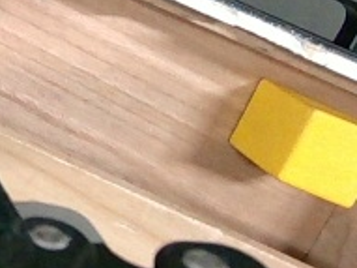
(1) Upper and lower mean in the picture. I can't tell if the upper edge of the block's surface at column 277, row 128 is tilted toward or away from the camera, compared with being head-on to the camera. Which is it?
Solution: away
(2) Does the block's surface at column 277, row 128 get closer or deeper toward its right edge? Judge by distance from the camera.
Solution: closer
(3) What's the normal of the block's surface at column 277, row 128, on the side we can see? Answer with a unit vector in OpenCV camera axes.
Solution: [-0.75, -0.19, -0.63]
